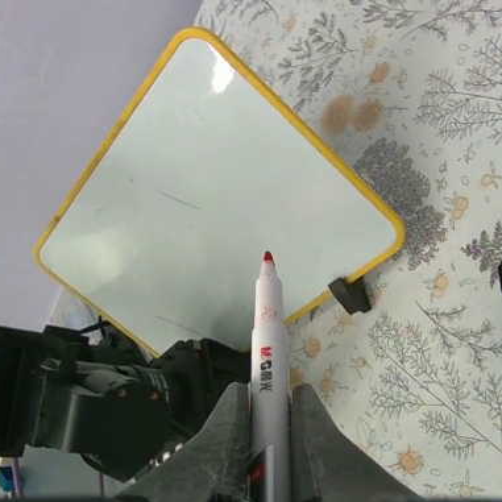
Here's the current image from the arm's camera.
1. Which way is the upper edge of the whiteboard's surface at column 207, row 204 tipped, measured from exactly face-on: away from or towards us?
Towards
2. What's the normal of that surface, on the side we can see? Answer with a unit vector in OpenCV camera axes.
(-0.35, 0.58, -0.74)
